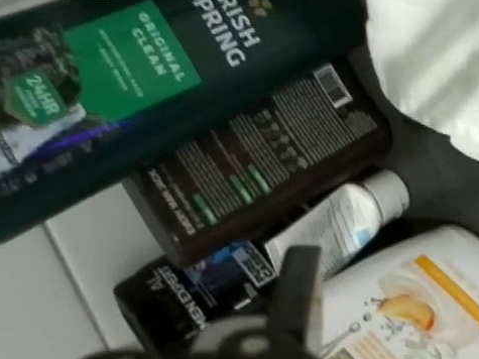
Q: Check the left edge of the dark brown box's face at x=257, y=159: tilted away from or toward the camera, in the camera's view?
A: Toward.
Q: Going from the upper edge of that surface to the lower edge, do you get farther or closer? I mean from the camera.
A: Closer.
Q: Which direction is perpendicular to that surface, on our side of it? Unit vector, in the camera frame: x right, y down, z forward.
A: [0.14, -0.33, -0.93]
